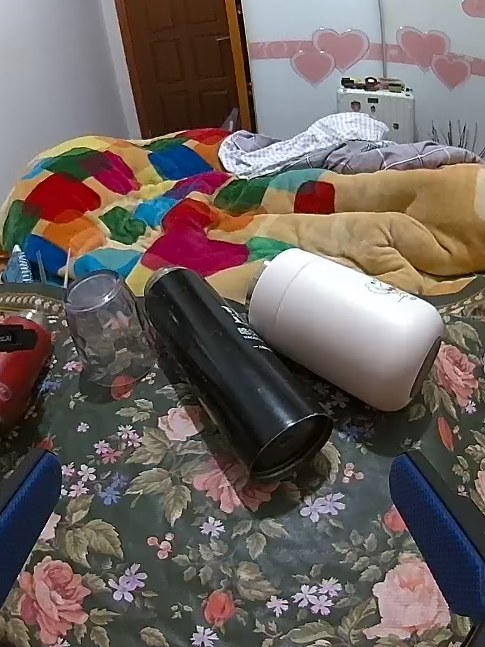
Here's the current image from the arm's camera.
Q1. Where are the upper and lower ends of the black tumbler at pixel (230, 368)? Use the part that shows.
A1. (157, 270) and (303, 465)

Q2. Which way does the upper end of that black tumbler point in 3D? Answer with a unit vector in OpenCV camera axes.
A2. x=-0.49, y=-0.55, z=0.68

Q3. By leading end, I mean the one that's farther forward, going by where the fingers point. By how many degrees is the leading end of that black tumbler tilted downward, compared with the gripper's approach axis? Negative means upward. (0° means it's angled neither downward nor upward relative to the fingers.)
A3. -26

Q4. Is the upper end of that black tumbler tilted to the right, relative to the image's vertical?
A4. no

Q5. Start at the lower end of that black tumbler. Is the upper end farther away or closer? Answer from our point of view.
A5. farther away

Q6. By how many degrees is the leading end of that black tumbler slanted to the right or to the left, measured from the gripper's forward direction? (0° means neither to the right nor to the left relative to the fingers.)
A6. left by 30°

